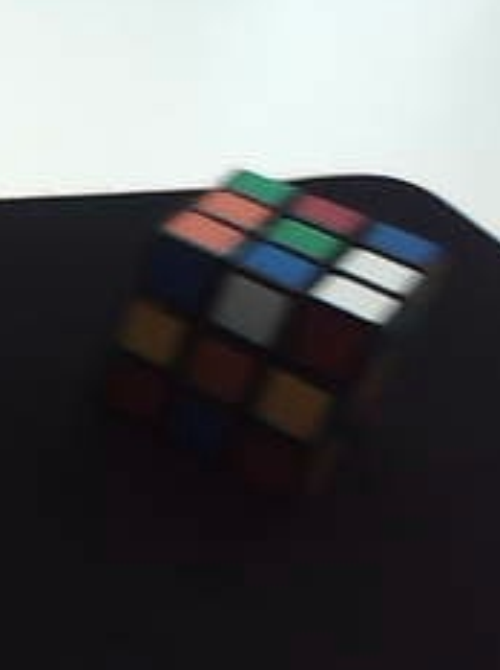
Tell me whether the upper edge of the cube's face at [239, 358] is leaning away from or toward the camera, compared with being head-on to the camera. toward
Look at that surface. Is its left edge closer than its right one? no
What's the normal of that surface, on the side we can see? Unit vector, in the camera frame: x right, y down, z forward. x=-0.36, y=0.36, z=-0.86
